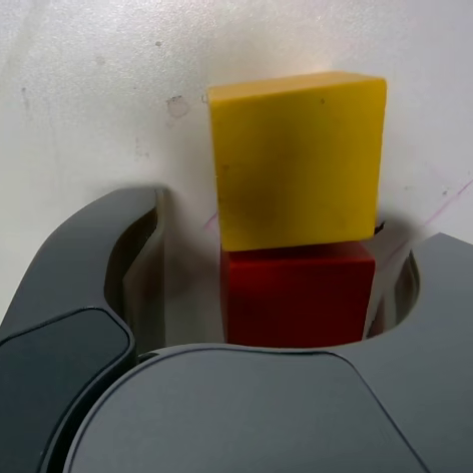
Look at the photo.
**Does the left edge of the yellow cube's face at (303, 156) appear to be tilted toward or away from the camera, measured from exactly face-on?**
Toward

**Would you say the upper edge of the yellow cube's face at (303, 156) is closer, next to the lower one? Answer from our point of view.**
Yes

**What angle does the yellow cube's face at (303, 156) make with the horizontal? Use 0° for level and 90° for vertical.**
3°

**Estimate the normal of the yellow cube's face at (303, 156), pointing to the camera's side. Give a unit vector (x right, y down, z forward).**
x=0.08, y=0.38, z=-0.92

